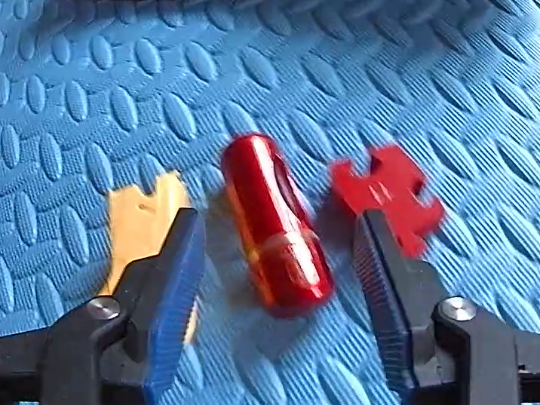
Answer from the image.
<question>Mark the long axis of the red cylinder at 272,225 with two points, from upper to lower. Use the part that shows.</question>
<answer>245,134 and 300,315</answer>
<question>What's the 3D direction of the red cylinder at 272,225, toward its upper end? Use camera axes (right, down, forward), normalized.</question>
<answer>[-0.26, -0.88, 0.39]</answer>
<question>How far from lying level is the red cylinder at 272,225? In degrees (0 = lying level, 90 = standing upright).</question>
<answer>2°</answer>
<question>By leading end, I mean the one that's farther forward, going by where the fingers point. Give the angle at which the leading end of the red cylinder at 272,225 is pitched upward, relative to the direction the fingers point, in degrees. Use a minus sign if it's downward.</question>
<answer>38</answer>
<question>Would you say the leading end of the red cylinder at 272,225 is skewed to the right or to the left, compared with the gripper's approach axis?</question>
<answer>to the left</answer>
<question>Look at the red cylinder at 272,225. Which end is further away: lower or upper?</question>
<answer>the upper end</answer>
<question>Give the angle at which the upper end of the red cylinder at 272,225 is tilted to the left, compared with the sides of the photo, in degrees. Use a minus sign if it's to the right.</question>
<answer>17</answer>
